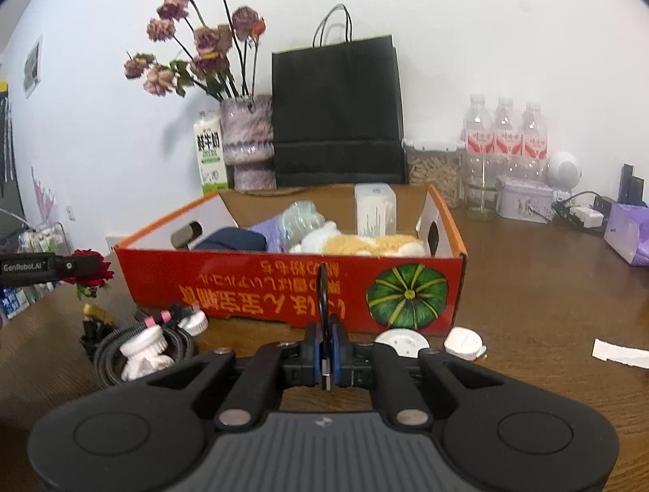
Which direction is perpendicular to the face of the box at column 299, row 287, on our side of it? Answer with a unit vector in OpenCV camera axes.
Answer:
[-0.21, 0.44, -0.87]
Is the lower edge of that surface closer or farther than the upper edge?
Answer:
farther
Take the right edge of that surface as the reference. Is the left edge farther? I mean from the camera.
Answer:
yes
